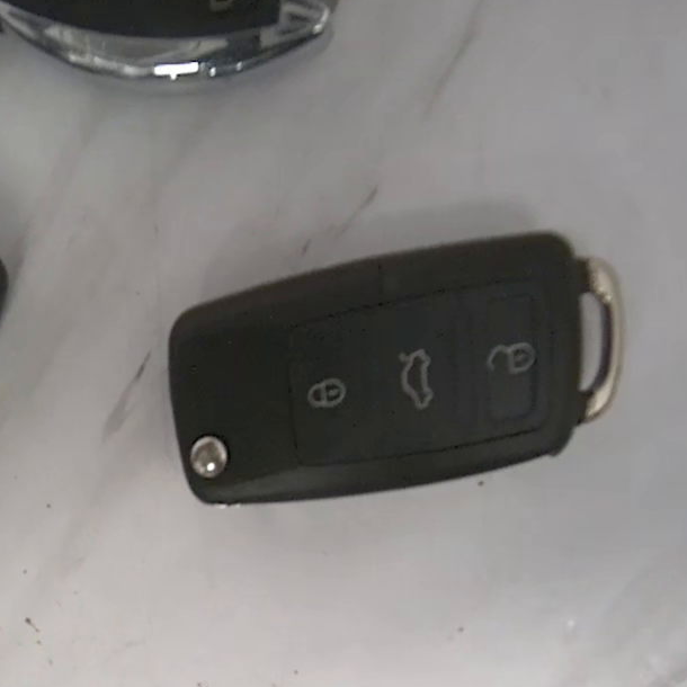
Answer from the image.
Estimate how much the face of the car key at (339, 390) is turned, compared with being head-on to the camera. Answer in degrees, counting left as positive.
3
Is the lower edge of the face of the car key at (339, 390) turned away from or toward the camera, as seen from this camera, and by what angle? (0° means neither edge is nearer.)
3° away from the camera
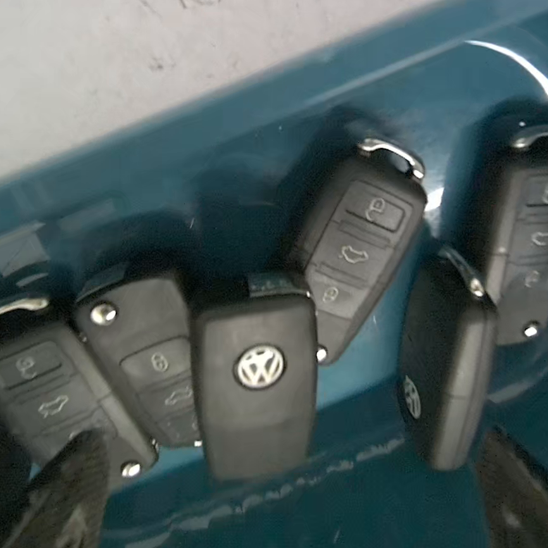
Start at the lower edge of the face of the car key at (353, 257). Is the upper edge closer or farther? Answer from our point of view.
Closer
